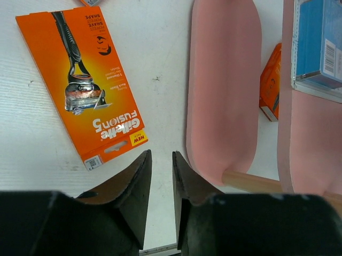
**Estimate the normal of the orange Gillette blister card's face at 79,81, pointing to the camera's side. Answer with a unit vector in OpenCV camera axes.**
[0.51, 0.02, -0.86]

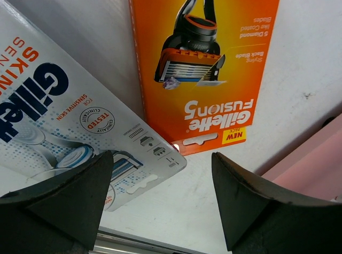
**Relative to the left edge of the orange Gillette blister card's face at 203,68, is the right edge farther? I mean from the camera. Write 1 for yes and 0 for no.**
1

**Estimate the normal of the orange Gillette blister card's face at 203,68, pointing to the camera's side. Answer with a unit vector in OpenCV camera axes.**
[0.28, 0.57, -0.78]

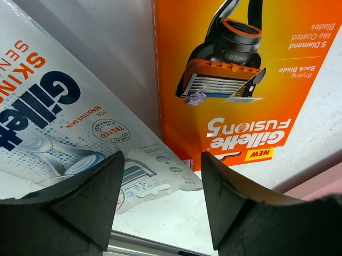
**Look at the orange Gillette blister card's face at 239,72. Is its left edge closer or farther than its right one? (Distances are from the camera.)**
Closer.

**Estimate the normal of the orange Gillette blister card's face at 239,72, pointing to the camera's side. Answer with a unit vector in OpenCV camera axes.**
[0.17, 0.65, -0.74]

